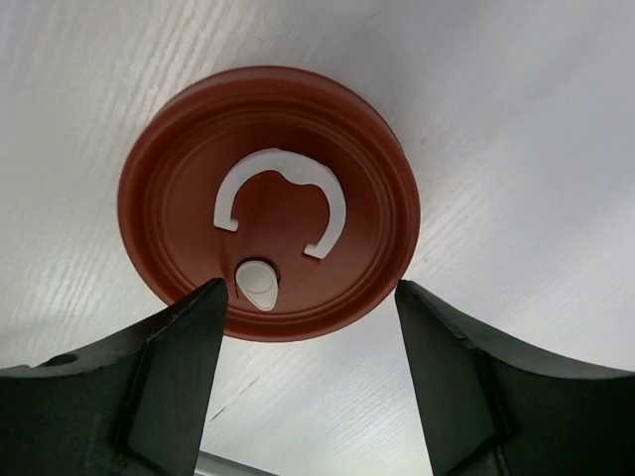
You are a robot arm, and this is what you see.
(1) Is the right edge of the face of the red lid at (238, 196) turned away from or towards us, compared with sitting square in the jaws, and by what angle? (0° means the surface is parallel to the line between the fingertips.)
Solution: 4 degrees away
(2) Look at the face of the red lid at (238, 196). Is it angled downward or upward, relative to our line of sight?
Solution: Down
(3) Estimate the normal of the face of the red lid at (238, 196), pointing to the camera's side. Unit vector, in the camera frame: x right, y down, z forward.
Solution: x=0.07, y=0.51, z=-0.86
